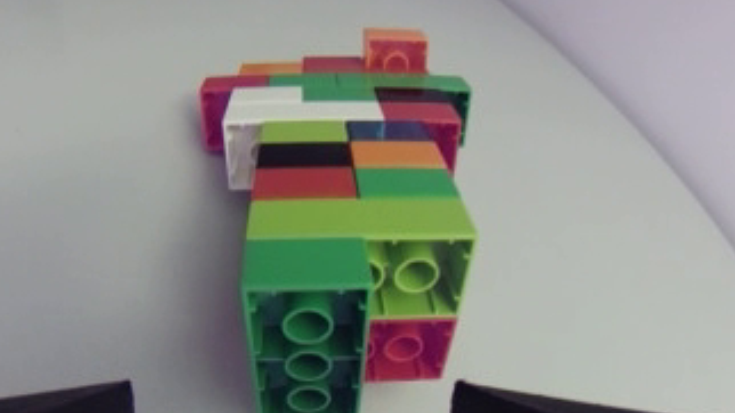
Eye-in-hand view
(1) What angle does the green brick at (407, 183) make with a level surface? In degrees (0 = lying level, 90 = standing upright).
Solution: 16 degrees.
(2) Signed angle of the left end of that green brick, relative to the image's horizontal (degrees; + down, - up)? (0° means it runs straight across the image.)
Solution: 0
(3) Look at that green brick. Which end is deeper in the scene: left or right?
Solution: The right end.
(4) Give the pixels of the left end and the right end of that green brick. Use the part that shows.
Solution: (357, 183) and (457, 183)
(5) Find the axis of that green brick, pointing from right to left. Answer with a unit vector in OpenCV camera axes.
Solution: x=-0.99, y=0.01, z=-0.11
